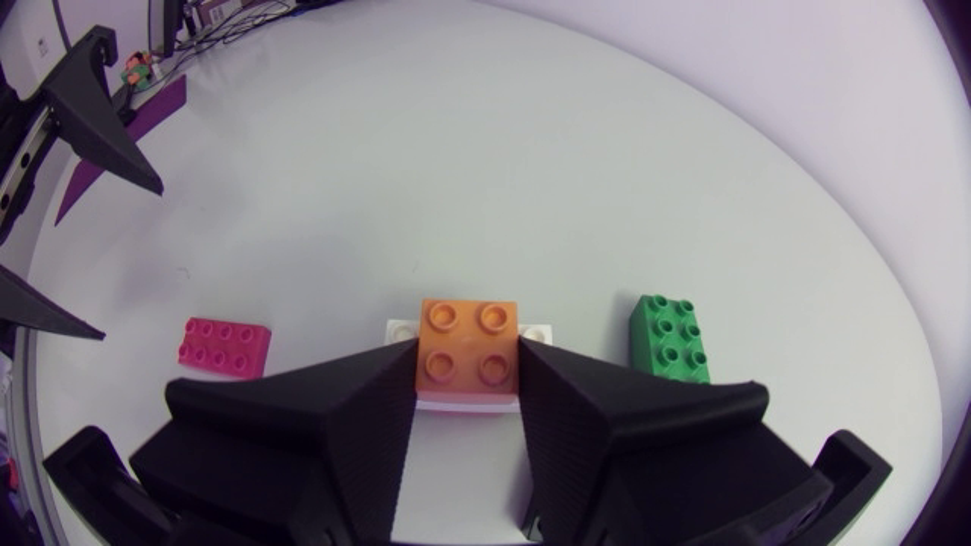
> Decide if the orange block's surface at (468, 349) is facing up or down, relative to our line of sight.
Up
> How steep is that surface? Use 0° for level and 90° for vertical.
5°
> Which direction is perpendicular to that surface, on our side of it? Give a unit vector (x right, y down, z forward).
(0.04, -0.45, -0.89)
